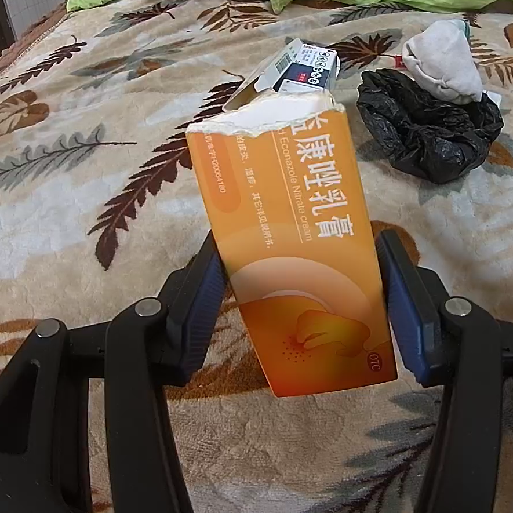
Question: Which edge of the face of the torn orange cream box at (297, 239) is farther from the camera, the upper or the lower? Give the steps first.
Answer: Normal (right, down, forward): x=-0.25, y=0.43, z=-0.87
Result: the lower edge

